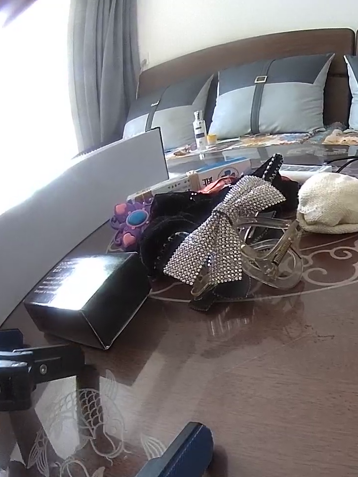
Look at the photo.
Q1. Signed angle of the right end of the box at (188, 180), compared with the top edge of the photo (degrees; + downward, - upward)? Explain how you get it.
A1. Ends: right (251, 163); left (128, 202)
Result: -17

